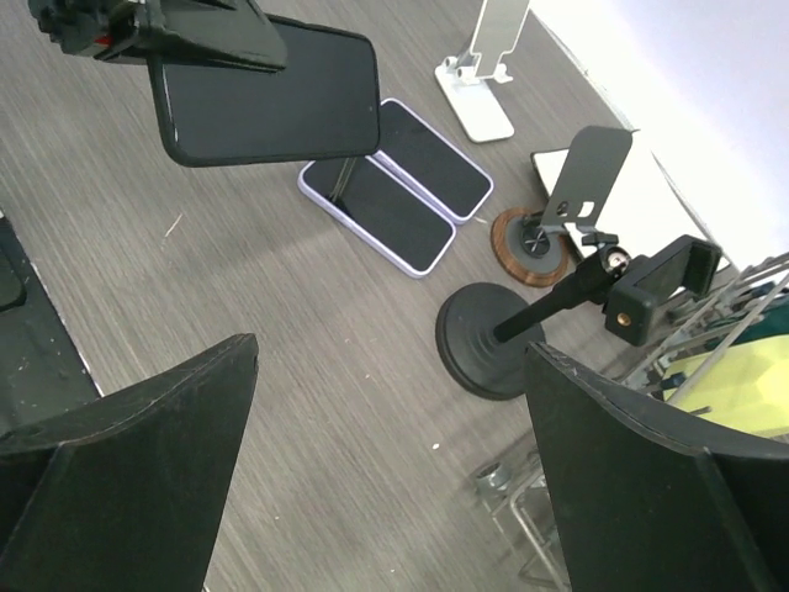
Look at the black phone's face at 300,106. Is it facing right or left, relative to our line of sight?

right

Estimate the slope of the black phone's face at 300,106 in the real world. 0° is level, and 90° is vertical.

36 degrees

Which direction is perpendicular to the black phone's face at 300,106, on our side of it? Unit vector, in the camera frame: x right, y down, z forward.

[0.73, 0.07, -0.68]

